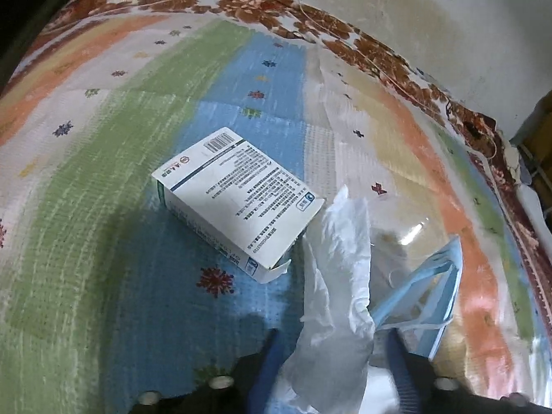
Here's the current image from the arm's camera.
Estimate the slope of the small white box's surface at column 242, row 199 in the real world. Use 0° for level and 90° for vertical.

5 degrees

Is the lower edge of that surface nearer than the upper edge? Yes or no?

yes

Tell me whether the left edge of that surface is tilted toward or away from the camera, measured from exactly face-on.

toward the camera

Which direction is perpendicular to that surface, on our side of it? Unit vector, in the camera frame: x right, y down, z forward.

[0.29, -0.56, -0.78]

